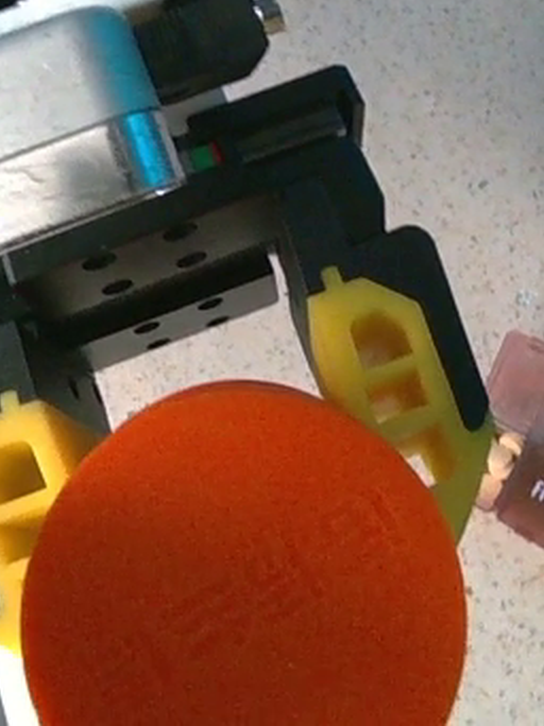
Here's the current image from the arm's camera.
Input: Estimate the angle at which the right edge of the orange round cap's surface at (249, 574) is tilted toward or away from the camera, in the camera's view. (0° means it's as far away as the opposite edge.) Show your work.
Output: Normal (right, down, forward): [0.07, -0.15, -0.99]
Result: Away by 2°.
